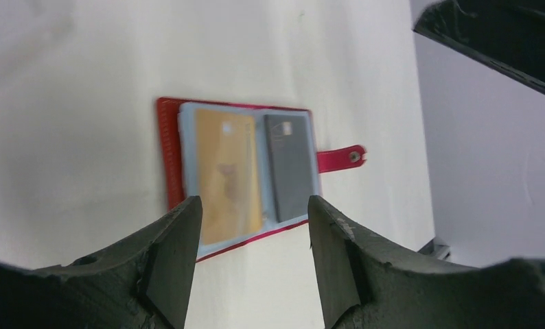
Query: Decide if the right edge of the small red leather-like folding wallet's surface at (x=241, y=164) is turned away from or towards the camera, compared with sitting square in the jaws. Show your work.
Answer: Normal (right, down, forward): (0.73, -0.07, -0.68)
Line between the fingertips: (1.00, -0.01, 0.05)
Result: Away.
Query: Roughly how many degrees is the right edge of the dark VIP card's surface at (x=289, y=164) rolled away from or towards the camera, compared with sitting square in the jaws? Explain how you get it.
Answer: Normal (right, down, forward): (0.73, -0.08, -0.68)
Line between the fingertips: (1.00, -0.01, 0.05)
Result: 44 deg away.
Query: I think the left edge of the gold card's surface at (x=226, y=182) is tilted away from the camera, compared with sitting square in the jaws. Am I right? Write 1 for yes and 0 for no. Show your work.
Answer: Normal (right, down, forward): (0.77, -0.06, -0.63)
Line between the fingertips: (1.00, -0.01, 0.05)
Result: 0
